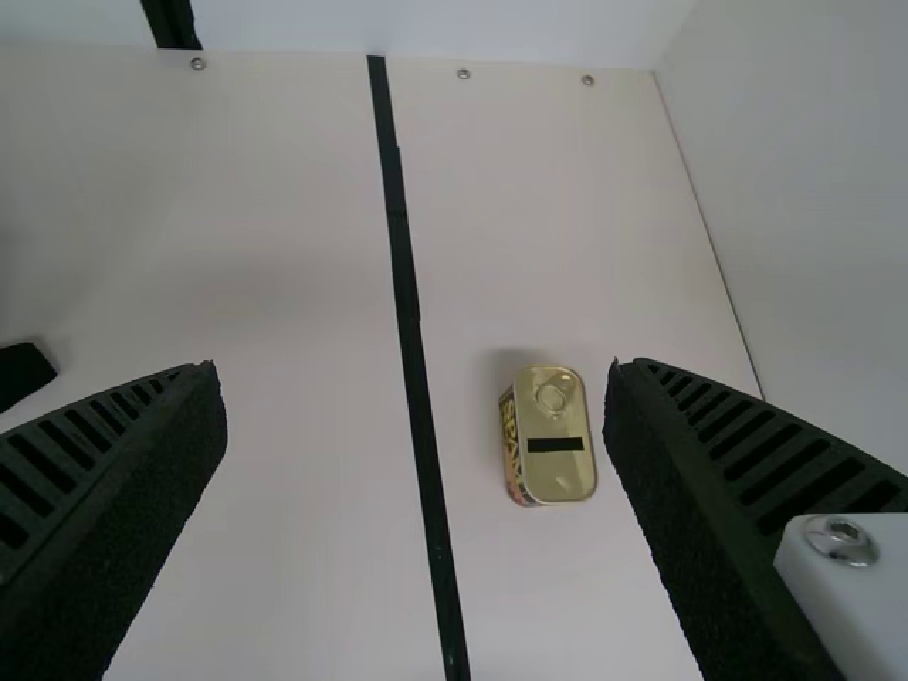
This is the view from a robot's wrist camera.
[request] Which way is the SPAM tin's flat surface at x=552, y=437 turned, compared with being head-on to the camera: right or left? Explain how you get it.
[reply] Normal (right, down, forward): (0.18, -0.36, -0.92)
Result: Right.
